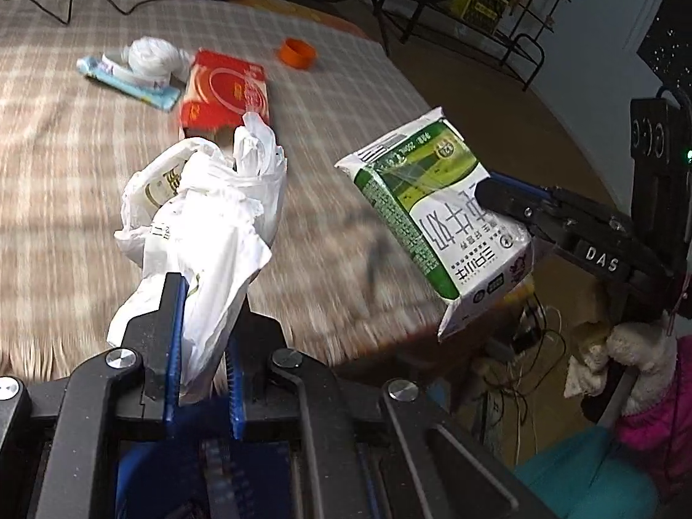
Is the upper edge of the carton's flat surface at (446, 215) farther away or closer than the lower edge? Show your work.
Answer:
Normal (right, down, forward): x=-0.06, y=-0.27, z=-0.96
Result: Farther away
